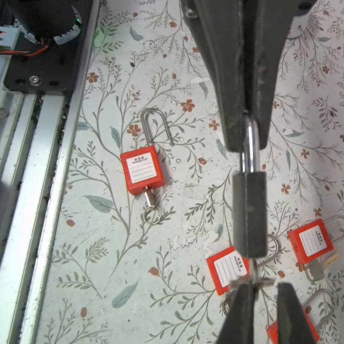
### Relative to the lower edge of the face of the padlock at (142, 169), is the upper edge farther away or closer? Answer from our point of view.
Farther away.

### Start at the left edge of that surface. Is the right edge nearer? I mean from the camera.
Yes.

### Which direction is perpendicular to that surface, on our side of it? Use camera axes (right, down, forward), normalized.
x=-0.10, y=-0.34, z=-0.94

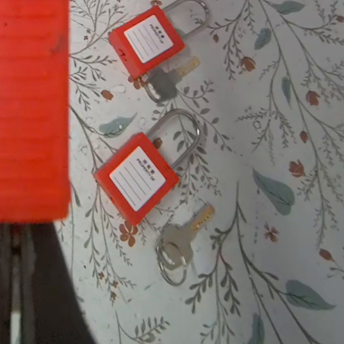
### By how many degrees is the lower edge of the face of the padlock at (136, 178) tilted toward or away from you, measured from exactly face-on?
0 deg.

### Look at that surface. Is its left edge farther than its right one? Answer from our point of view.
No.

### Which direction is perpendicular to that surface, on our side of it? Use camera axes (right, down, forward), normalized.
x=0.35, y=-0.02, z=-0.94

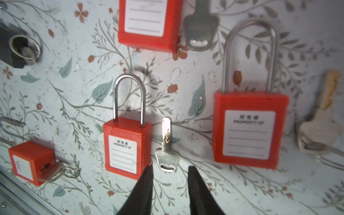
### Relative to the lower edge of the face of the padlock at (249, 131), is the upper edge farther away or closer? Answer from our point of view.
Closer.

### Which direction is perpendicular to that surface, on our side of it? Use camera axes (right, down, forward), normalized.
x=-0.24, y=0.26, z=-0.93

